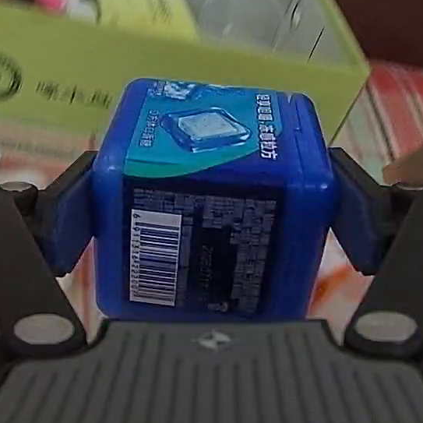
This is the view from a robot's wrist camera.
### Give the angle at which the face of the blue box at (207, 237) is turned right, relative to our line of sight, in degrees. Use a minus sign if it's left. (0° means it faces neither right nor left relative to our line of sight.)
-1

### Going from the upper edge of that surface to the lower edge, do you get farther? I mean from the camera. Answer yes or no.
yes

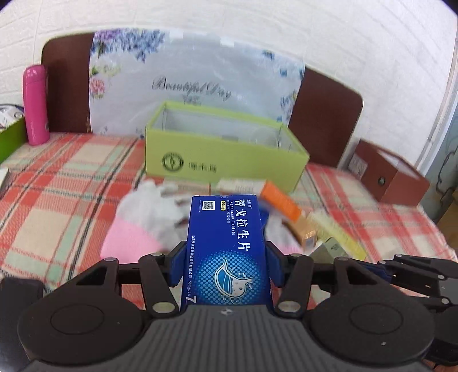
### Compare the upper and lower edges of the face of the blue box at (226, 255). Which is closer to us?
lower

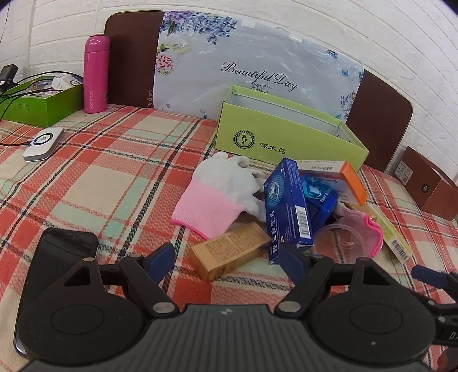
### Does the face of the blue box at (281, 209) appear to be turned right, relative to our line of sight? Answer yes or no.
no

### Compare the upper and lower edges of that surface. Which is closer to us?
lower

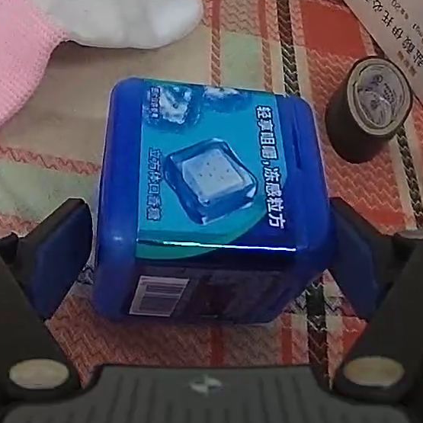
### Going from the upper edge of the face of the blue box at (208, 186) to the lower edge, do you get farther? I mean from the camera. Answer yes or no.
no

